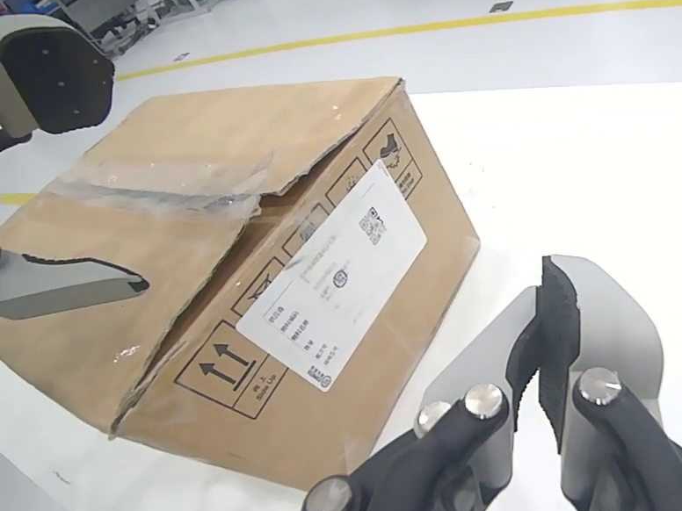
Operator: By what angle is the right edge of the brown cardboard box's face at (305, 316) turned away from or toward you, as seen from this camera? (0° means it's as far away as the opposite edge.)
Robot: Away by 37 degrees
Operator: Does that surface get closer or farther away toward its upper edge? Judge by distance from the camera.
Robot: Closer
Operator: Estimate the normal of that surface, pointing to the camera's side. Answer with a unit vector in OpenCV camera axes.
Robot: (0.64, 0.11, -0.76)
